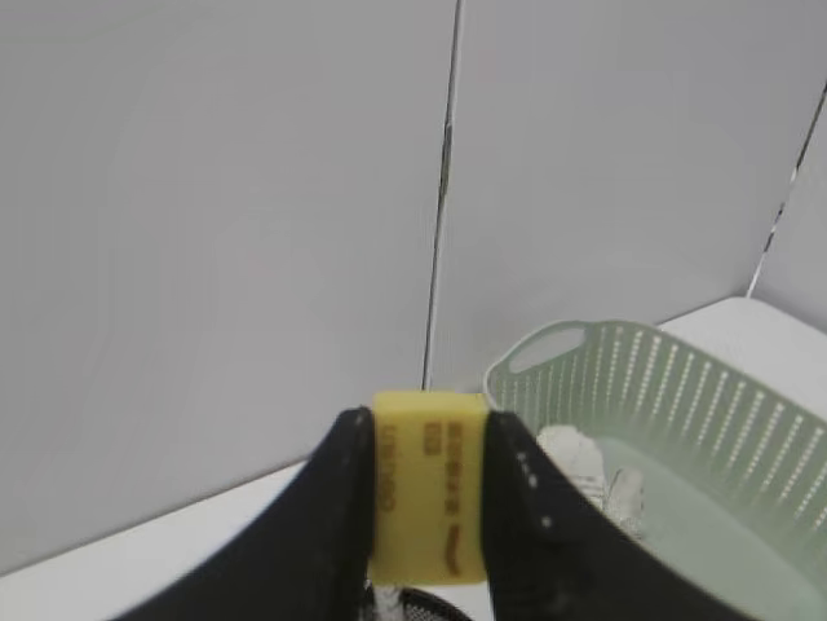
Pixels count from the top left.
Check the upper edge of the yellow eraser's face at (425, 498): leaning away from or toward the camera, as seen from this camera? toward the camera
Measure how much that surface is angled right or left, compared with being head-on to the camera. right by 3 degrees
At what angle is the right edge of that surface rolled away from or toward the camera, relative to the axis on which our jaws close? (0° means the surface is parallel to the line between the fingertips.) away from the camera by 2 degrees
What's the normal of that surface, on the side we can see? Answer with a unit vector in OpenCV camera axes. x=0.03, y=0.18, z=-0.98
